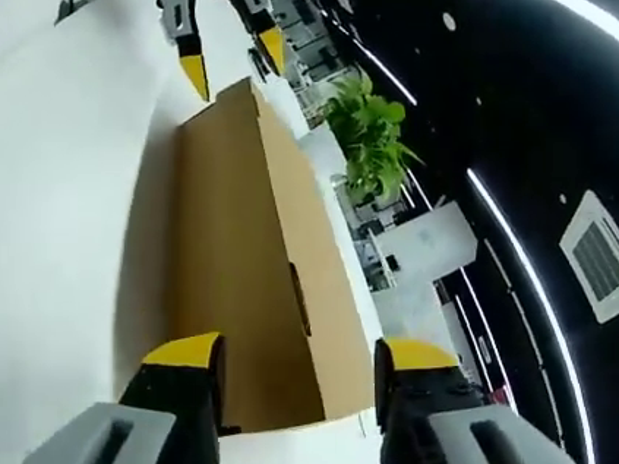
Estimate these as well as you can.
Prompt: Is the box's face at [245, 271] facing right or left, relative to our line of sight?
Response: left

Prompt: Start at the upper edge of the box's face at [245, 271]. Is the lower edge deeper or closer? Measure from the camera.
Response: closer

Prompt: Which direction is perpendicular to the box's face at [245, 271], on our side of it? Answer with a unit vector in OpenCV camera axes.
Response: x=-0.45, y=-0.42, z=-0.79

